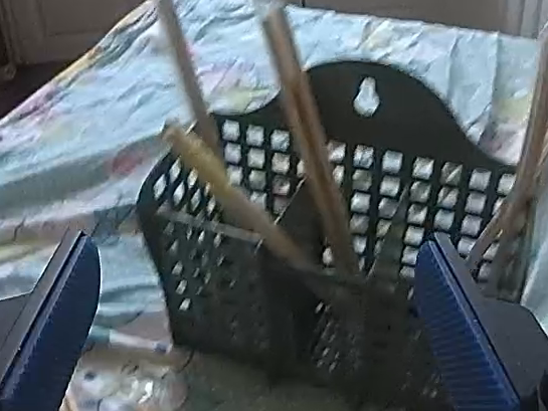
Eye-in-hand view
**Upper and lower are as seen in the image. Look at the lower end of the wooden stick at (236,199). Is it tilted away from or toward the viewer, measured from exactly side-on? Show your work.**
Ends: lower (307,271); upper (166,126)
Axis, upper to lower (right, down, forward): [0.46, 0.51, 0.72]
Result: Away from the viewer

